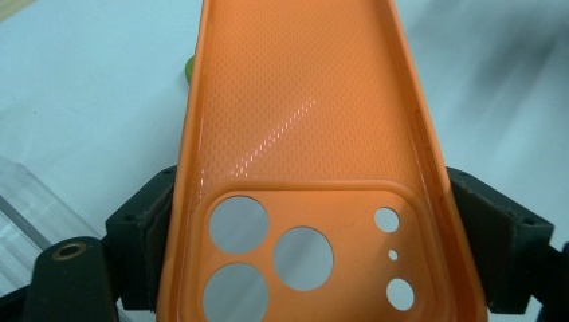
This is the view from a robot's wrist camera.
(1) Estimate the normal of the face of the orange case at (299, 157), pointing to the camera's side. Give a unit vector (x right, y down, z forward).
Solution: (0.08, -0.45, -0.89)
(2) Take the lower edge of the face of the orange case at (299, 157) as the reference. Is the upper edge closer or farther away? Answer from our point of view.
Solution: farther away
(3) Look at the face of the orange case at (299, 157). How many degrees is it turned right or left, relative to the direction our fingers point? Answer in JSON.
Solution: {"direction": "right", "degrees": 6}
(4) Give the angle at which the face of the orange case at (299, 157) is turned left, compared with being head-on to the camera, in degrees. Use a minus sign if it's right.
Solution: -8
